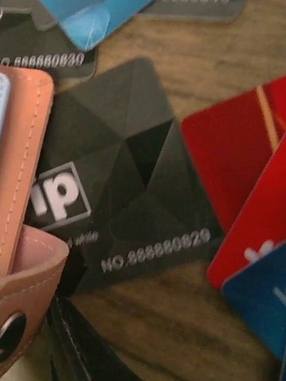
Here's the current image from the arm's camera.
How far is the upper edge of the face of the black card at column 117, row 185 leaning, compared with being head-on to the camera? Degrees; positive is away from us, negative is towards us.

3

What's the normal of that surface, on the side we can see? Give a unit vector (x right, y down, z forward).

[0.02, -0.03, -1.00]

